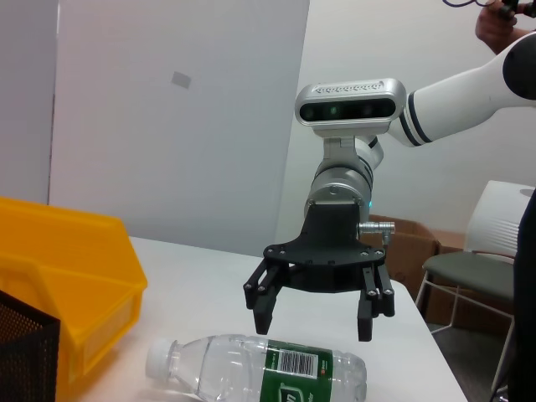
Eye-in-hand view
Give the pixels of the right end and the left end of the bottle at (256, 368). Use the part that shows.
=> (366, 378) and (146, 359)
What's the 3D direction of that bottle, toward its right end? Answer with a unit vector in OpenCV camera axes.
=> x=0.99, y=0.03, z=-0.15
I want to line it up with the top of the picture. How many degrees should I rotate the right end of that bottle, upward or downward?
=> turn it 5° up
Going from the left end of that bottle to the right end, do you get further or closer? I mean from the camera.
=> closer
